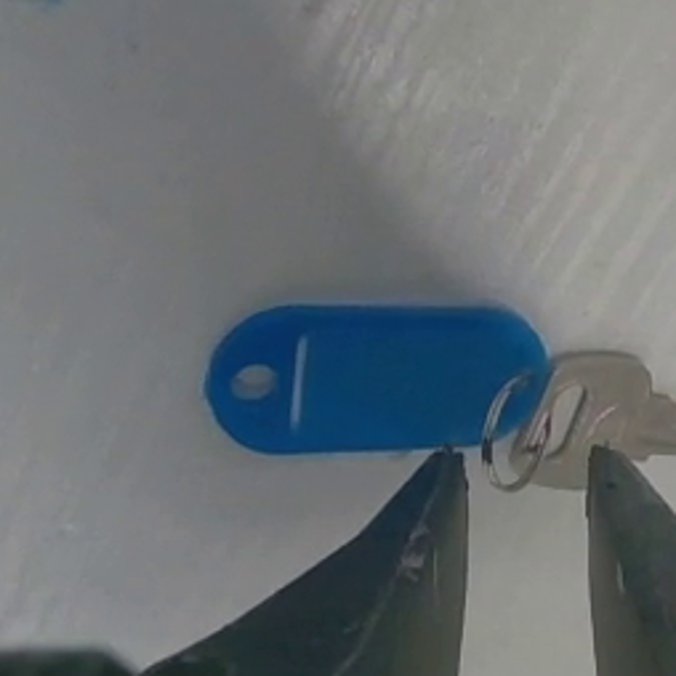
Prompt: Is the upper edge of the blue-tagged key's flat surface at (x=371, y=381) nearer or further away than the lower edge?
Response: nearer

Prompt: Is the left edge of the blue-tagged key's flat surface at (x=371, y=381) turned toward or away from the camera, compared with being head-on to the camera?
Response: toward the camera

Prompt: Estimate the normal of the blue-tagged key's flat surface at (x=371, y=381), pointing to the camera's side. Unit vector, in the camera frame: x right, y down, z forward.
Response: x=0.22, y=0.43, z=-0.87

